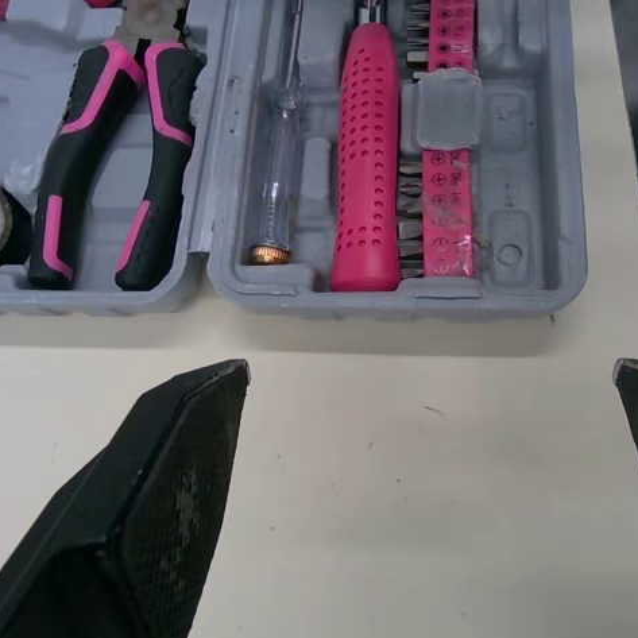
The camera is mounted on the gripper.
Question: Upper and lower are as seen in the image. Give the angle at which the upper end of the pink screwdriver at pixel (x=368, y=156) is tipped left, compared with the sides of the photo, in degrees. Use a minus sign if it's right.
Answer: -2

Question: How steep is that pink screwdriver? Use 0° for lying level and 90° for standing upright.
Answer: 0 deg

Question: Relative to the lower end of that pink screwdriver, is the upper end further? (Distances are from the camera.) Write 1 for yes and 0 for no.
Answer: 1

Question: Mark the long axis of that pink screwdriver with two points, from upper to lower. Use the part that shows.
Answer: (x=373, y=0) and (x=364, y=291)

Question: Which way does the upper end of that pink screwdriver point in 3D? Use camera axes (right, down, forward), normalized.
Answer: [0.05, -0.96, 0.28]

